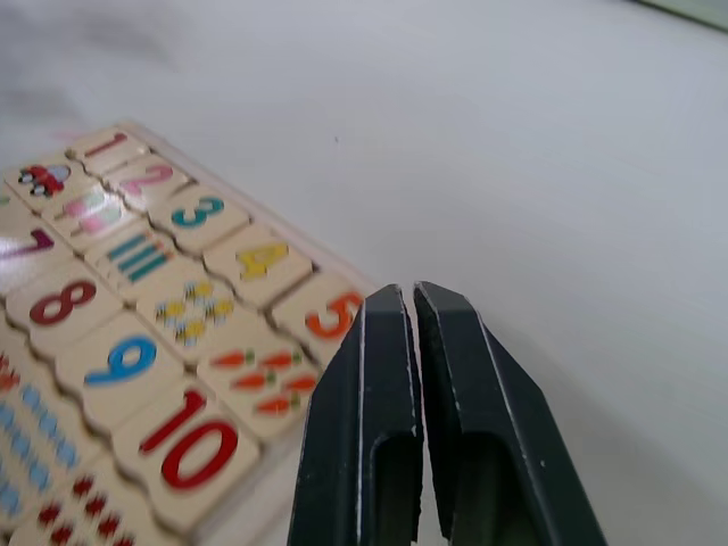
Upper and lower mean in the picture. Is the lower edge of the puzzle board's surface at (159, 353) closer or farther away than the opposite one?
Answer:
closer
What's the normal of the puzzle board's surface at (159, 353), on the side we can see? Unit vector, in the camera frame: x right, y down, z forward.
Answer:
(0.00, -0.65, -0.76)
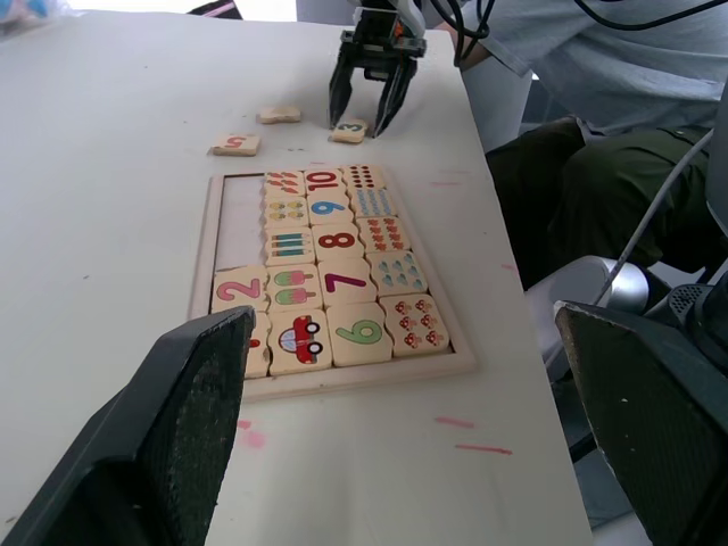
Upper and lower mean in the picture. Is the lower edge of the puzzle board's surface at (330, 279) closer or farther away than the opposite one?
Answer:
closer
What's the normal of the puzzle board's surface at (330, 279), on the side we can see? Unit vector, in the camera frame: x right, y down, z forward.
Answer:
(0.02, -0.76, -0.64)
